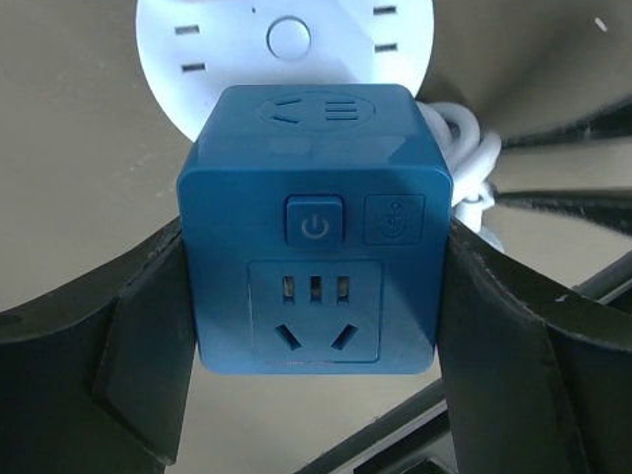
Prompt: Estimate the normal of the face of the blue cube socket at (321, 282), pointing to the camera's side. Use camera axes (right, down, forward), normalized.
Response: x=-0.01, y=0.50, z=-0.87

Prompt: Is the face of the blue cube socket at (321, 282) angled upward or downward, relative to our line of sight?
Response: Down.

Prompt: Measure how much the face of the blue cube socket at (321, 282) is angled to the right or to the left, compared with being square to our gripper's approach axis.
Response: 0 degrees.

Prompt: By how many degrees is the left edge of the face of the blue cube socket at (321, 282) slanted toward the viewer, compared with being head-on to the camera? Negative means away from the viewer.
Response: 0

